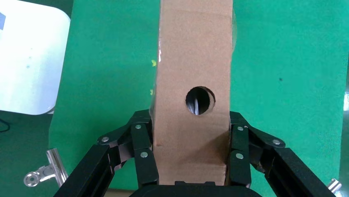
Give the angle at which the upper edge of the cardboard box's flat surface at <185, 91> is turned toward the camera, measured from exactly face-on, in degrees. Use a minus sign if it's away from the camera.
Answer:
-4
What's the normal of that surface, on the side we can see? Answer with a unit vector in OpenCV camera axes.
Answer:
[0.06, -0.02, -1.00]
